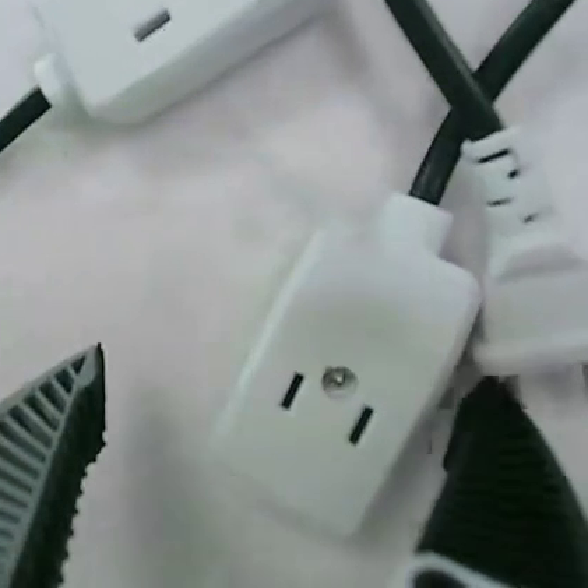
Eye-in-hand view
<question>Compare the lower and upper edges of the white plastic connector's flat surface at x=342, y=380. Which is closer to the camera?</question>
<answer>upper</answer>
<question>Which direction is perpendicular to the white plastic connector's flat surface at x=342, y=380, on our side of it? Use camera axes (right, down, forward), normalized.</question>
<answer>[-0.03, 0.08, -1.00]</answer>
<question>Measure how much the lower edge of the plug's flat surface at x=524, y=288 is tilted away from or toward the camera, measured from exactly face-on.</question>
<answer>away by 16°</answer>
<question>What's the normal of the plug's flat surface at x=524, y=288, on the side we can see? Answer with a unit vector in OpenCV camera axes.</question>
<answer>[-0.06, 0.28, -0.96]</answer>
